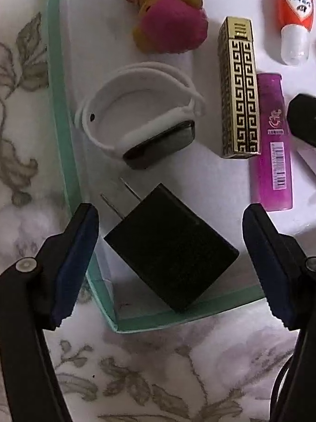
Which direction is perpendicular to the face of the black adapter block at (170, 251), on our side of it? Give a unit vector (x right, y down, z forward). x=0.01, y=0.02, z=-1.00
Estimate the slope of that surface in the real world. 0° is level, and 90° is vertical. 4°.
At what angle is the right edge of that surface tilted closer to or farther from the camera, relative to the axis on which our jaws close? Farther by 2°.
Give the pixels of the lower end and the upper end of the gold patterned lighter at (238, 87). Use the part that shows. (242, 158) and (230, 16)
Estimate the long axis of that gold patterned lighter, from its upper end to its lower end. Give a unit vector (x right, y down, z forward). x=0.00, y=1.00, z=0.06
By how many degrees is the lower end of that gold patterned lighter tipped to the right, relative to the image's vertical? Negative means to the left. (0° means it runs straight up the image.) 5
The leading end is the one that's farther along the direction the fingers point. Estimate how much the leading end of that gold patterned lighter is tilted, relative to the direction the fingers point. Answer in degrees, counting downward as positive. -63
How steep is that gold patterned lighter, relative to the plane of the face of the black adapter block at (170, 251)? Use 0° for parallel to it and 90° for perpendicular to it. 2°.
